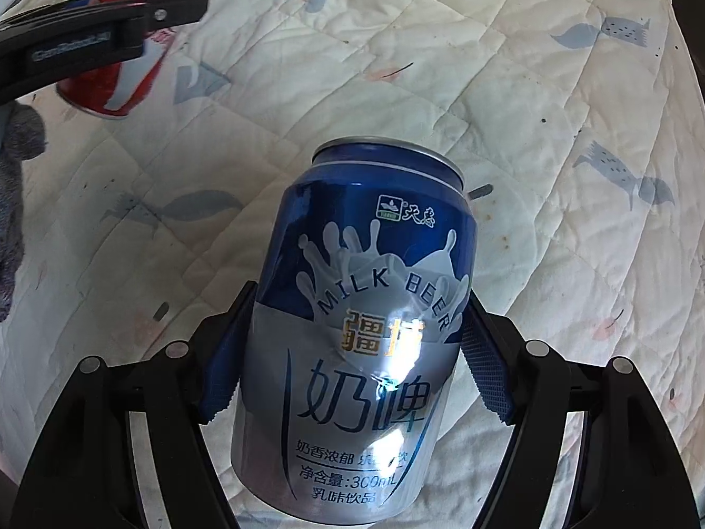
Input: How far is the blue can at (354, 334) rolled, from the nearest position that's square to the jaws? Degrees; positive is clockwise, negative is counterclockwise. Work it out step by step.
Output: Ends: upper (396, 140); lower (305, 519)
Axis, lower to upper (right, down, forward): [0.22, -0.98, 0.01]
Fingers: [0.00, -0.44, 0.90]
Result: 14
